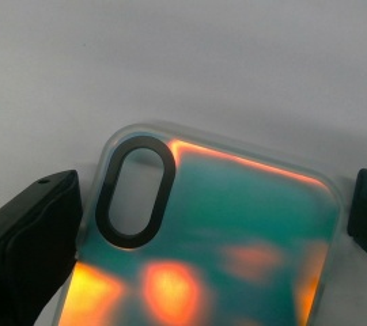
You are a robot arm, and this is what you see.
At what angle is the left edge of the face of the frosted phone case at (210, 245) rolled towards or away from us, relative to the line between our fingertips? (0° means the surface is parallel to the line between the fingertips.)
away by 1°
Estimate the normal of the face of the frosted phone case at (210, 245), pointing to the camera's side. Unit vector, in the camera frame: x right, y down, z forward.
(-0.02, -0.01, -1.00)
